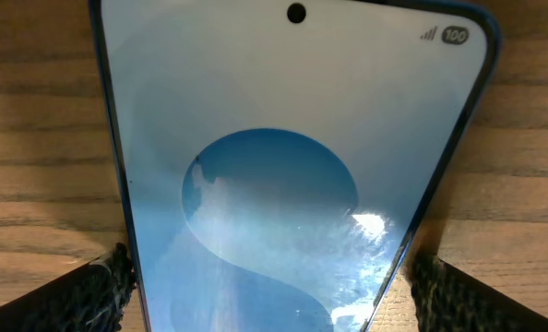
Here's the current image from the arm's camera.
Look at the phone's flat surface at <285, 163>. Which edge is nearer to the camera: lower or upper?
Upper
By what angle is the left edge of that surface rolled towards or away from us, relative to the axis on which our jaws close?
2° away
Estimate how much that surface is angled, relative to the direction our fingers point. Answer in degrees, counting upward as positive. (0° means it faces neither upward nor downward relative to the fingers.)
-5
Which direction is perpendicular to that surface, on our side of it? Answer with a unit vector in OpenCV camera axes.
x=-0.05, y=0.52, z=-0.85
